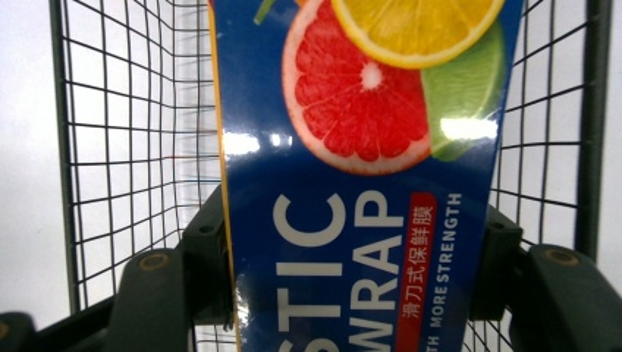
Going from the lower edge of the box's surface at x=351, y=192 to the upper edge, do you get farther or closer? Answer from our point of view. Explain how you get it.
Normal (right, down, forward): [0.01, 0.25, -0.97]
Result: closer
